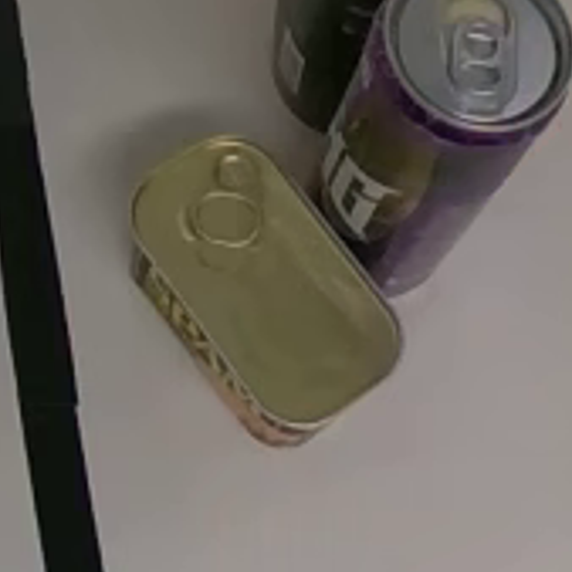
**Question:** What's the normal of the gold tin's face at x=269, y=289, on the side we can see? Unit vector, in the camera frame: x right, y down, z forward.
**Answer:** x=0.08, y=-0.28, z=-0.96

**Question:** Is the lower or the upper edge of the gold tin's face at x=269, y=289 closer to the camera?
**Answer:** lower

